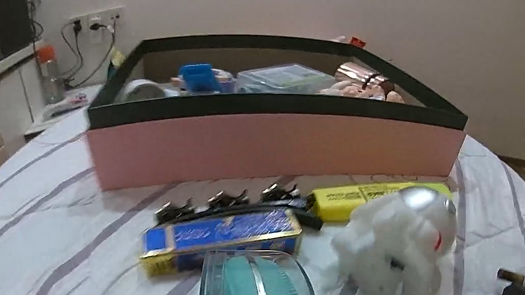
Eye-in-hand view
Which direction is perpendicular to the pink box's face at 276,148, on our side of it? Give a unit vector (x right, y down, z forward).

(0.18, 0.46, -0.87)

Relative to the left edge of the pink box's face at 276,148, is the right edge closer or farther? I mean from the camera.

farther

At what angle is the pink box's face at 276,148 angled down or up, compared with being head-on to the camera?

28° down

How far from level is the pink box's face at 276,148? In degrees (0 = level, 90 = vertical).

88°

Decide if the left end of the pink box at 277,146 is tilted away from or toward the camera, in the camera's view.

toward

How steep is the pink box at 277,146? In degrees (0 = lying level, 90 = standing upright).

1°

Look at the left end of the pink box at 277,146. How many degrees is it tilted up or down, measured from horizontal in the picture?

2° down

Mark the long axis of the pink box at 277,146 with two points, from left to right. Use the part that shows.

89,165 and 465,153

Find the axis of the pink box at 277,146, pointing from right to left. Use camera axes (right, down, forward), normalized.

(-0.98, 0.05, -0.18)

